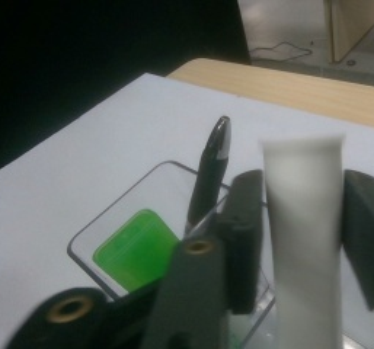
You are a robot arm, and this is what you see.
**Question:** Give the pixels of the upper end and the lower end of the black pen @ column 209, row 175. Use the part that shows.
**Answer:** column 227, row 117 and column 191, row 235

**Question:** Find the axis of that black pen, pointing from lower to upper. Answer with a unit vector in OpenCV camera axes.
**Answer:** (0.22, -0.85, -0.49)

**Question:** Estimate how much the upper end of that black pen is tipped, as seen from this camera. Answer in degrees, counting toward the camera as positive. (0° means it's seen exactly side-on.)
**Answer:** 29

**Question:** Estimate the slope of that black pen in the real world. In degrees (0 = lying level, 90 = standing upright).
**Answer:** 54°

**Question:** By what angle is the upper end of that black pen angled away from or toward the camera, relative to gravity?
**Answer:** away from the camera by 4°

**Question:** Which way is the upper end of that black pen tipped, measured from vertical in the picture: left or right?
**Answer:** right

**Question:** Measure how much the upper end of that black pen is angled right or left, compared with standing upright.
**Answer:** right by 36°

